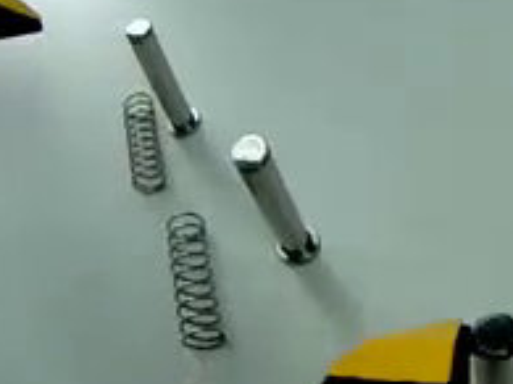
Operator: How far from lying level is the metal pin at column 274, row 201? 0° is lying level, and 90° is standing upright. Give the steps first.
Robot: Ends: lower column 308, row 263; upper column 242, row 137
Axis, upper to lower (right, down, forward): (0.30, 0.55, 0.78)
Up: (-0.30, -0.56, -0.77)
Result: 90°
